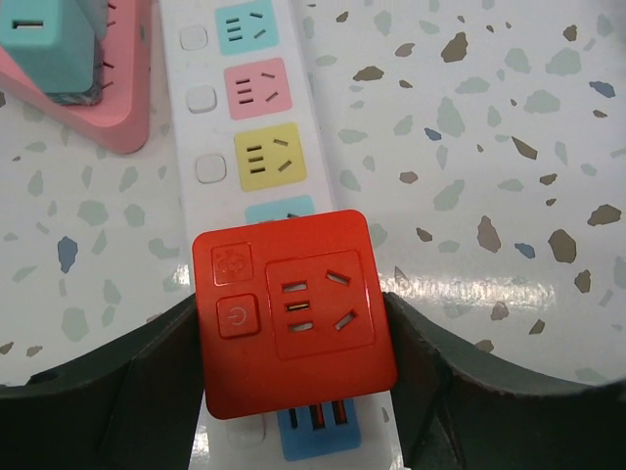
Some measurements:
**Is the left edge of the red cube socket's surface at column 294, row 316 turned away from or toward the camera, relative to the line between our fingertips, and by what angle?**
toward by 1 degree

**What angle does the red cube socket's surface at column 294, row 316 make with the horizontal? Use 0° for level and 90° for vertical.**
5 degrees

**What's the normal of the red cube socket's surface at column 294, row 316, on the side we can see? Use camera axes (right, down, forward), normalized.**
x=0.02, y=-0.25, z=-0.97

